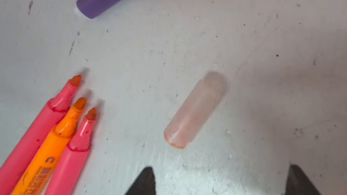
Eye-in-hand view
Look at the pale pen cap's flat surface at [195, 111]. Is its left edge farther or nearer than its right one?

Farther

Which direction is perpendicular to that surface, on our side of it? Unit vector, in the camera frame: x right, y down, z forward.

(-0.45, 0.07, -0.89)

